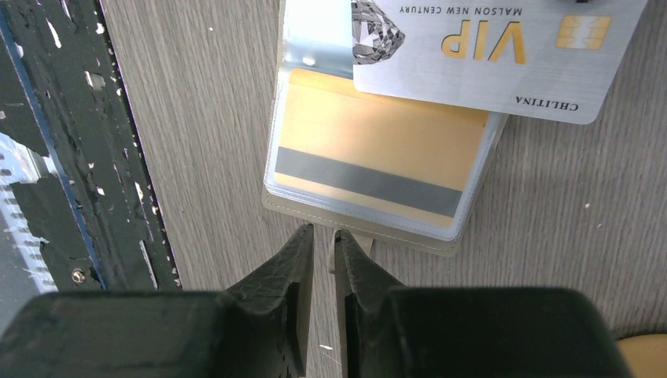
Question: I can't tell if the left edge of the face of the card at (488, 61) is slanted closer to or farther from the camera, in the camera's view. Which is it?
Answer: farther

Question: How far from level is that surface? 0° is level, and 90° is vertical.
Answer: 20°

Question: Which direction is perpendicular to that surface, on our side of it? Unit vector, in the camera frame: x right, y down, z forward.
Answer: (-0.50, 0.43, -0.75)

